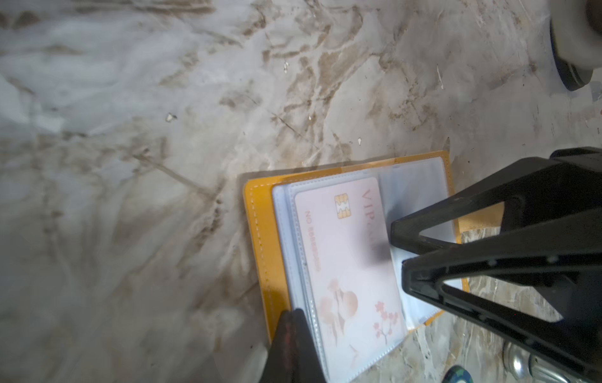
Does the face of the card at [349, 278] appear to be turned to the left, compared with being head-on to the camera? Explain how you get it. Normal (right, down, forward): [0.47, -0.11, -0.88]
Result: no
